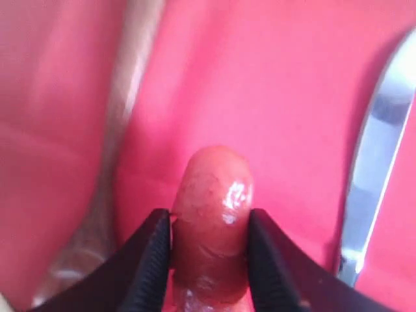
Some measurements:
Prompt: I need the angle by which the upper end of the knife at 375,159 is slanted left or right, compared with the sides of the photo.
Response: right by 15 degrees

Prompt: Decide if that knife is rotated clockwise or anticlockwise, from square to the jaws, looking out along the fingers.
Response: clockwise

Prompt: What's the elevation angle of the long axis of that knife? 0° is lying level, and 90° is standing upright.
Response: 1 degree

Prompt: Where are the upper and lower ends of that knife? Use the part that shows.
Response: 410,29 and 342,282

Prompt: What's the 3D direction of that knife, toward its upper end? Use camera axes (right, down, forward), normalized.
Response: (0.20, -0.97, -0.15)

